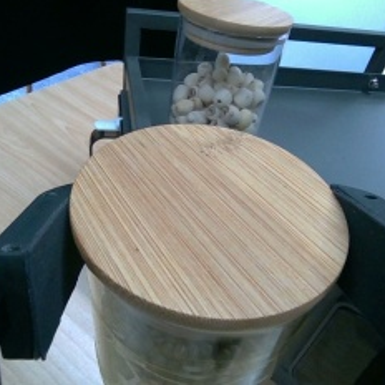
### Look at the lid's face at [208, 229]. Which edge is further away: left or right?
Right.

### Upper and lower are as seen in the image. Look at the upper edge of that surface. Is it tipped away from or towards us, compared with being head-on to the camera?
Away.

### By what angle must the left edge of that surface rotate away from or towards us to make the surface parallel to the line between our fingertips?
Turn it away from us by 4 degrees.

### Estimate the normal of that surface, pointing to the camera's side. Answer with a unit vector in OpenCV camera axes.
(0.11, -0.73, -0.68)

